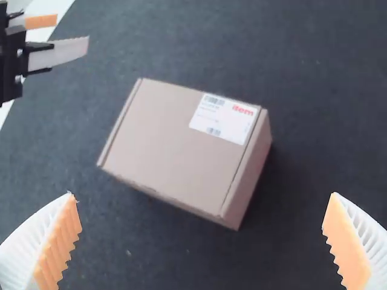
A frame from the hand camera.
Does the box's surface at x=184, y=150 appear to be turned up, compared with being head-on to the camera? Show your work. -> Normal (right, down, forward): x=-0.30, y=-0.35, z=-0.89
Result: Yes.
